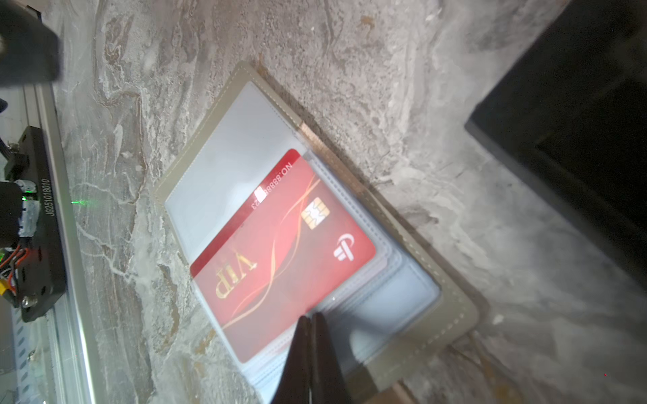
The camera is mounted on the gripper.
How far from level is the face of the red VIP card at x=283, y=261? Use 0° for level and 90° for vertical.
5°
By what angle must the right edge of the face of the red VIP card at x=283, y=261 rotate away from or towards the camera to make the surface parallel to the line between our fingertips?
Turn it 23° away from the camera
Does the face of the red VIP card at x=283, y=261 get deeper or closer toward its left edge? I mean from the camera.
Deeper
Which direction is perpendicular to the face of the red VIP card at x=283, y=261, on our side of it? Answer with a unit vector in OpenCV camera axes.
x=-0.32, y=-0.01, z=-0.95
